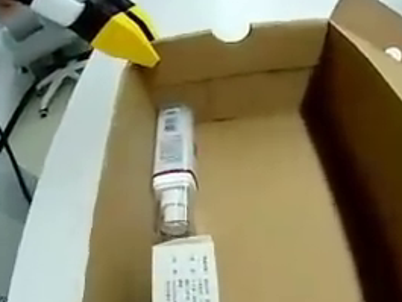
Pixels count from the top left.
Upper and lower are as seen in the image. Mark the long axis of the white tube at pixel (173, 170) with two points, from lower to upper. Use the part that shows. (175, 236) and (173, 105)
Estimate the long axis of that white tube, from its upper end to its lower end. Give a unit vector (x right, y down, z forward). x=0.06, y=0.75, z=-0.66
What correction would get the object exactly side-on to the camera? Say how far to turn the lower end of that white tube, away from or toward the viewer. Turn it away from the viewer by 40 degrees.
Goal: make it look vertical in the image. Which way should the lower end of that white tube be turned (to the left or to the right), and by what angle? Turn it left by 1 degree.
